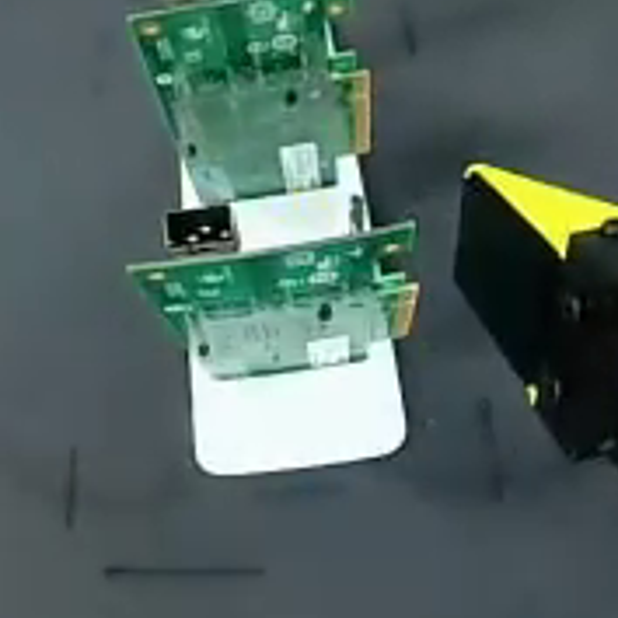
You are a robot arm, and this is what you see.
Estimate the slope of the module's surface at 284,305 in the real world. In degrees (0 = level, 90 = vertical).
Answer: 90°
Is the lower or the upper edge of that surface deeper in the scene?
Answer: the lower edge
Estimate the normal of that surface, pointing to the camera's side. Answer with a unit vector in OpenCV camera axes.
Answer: x=0.14, y=0.94, z=-0.31
